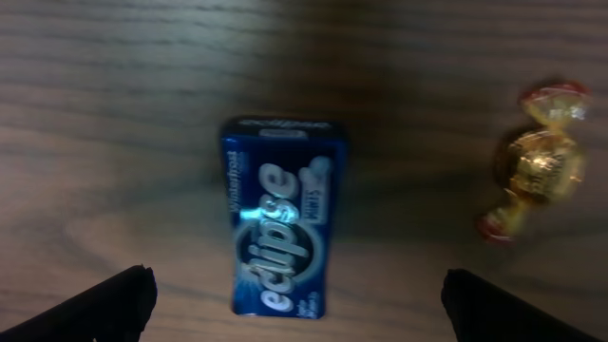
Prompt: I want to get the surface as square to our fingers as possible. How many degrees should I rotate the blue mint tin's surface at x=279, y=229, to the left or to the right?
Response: 0°

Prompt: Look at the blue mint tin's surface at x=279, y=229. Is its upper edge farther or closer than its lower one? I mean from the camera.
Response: Closer

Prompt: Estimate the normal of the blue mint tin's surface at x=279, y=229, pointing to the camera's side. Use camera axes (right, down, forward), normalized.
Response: (-0.02, 0.41, -0.91)

